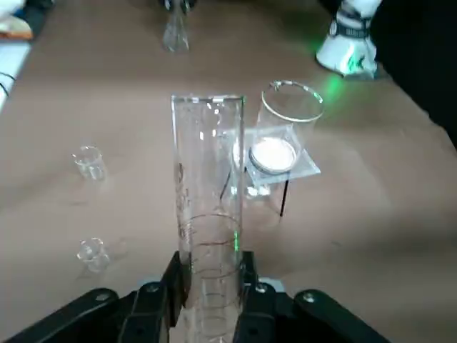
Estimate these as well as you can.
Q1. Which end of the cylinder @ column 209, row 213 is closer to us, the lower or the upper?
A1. Upper

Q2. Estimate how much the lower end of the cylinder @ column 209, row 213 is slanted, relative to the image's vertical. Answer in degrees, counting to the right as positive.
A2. 3

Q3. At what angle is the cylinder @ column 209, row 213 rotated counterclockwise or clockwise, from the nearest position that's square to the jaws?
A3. CCW by 1°

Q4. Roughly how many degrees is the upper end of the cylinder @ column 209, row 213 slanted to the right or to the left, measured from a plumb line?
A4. Left by 14°

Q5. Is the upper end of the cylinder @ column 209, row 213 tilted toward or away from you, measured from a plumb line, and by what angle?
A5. Away by 36°

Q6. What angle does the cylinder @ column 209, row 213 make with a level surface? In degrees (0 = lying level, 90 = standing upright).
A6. 52°

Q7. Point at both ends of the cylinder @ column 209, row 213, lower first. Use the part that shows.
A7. column 216, row 342 and column 203, row 95

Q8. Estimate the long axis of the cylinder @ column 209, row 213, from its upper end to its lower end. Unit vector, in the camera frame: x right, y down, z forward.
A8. x=0.03, y=0.97, z=0.24

